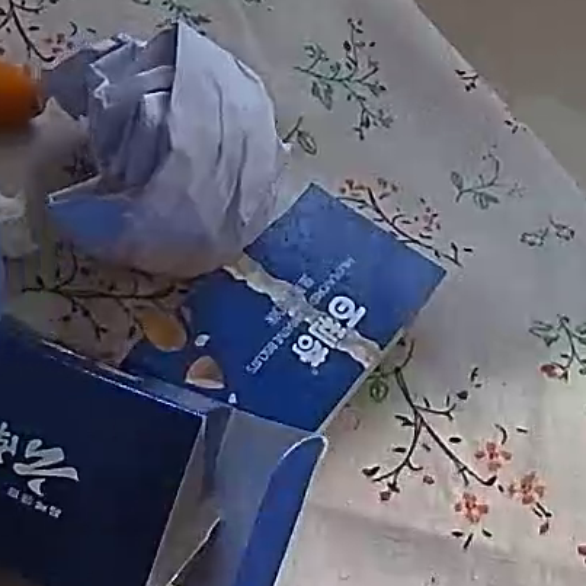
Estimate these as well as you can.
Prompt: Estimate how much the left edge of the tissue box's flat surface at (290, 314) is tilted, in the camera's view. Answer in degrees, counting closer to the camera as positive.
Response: 12

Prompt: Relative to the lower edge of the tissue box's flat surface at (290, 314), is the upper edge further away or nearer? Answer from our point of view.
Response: Further away

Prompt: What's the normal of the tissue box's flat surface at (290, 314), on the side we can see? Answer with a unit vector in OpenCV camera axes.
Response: [0.18, -0.52, -0.83]

